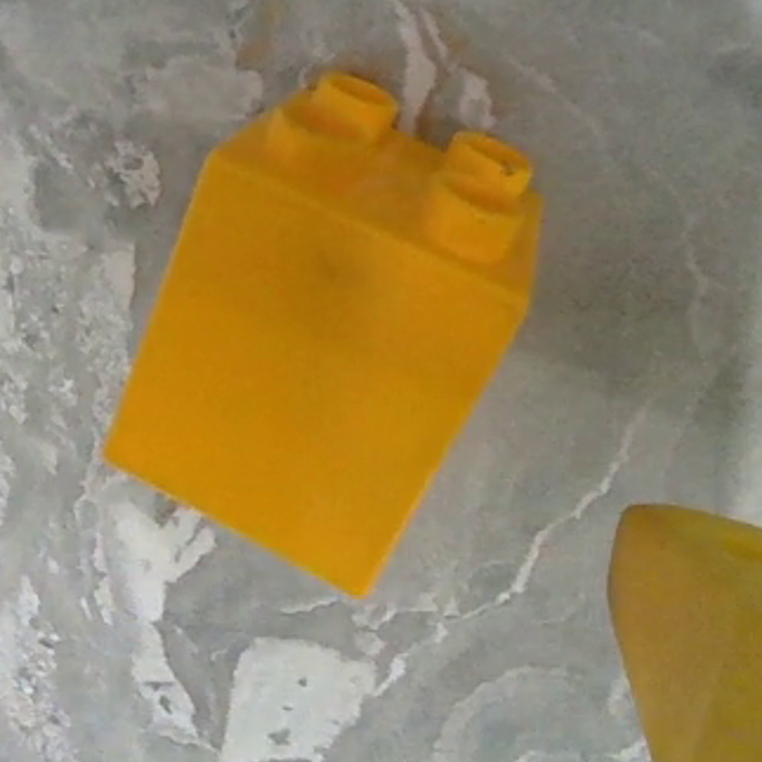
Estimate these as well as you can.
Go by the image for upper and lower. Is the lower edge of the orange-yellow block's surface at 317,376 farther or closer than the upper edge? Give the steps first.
Normal (right, down, forward): (-0.19, 0.46, -0.87)
Result: Farther.
